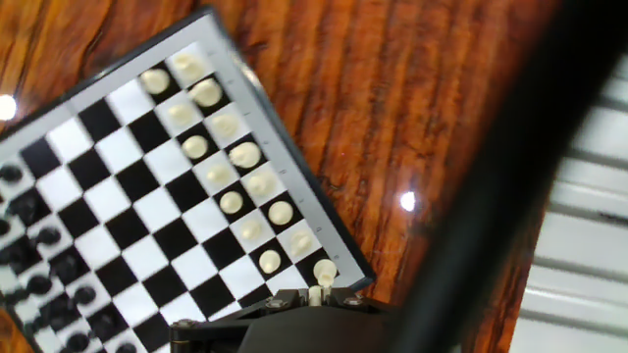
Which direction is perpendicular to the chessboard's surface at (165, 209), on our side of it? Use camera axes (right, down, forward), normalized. [0.01, 0.06, -1.00]
